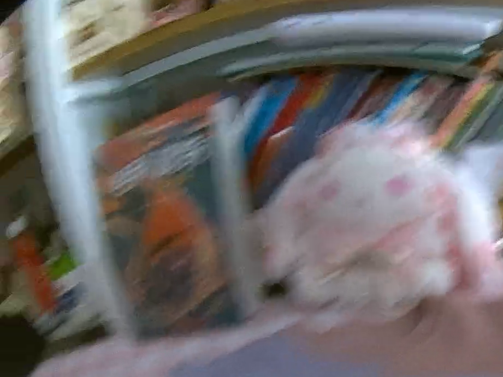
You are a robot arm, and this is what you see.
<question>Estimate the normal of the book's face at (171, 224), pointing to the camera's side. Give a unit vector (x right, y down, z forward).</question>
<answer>x=-0.43, y=0.03, z=-0.90</answer>
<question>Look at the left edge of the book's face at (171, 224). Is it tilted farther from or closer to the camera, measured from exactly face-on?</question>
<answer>farther</answer>
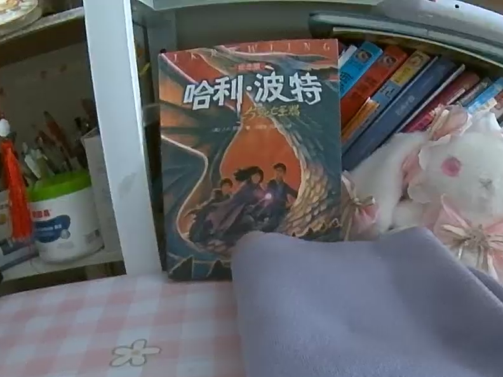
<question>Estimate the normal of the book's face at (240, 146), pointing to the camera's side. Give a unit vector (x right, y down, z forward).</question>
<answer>x=-0.21, y=-0.02, z=-0.98</answer>
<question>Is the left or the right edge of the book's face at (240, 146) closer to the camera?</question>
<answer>right</answer>
